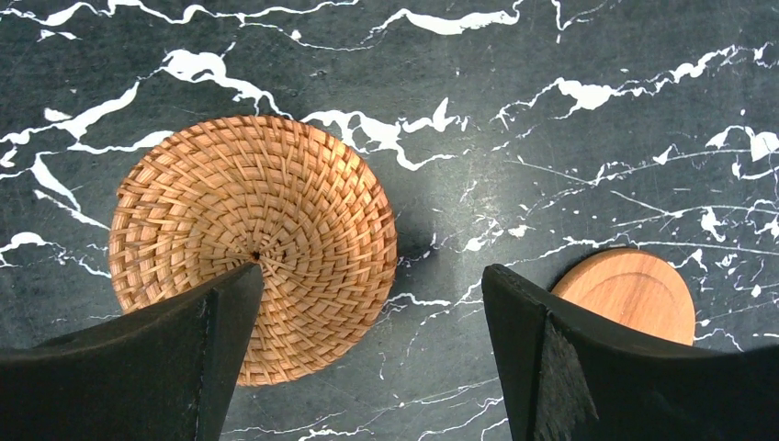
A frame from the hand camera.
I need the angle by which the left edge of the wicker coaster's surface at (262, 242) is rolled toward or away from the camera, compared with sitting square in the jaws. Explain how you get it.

Normal (right, down, forward): x=0.16, y=0.16, z=-0.97
Line between the fingertips: x=1.00, y=-0.01, z=0.01
Result: 8 degrees toward

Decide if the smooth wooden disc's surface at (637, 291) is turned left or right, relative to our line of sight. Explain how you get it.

Normal (right, down, forward): x=0.21, y=0.18, z=-0.96
Result: Right

